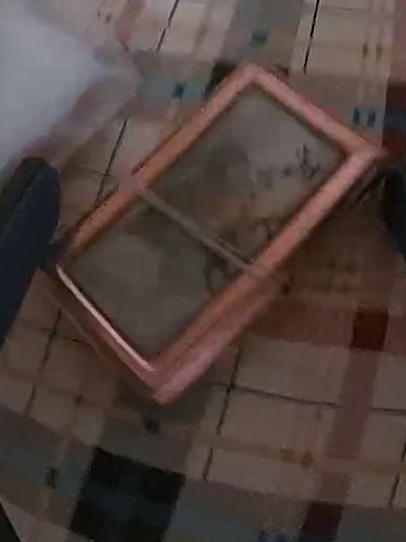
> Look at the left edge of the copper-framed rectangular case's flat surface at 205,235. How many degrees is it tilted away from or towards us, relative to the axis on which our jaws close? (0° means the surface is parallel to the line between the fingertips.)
away from us by 6 degrees
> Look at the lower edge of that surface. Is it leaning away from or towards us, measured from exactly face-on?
towards us
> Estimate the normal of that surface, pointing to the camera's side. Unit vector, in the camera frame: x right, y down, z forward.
(-0.12, -0.19, -0.98)
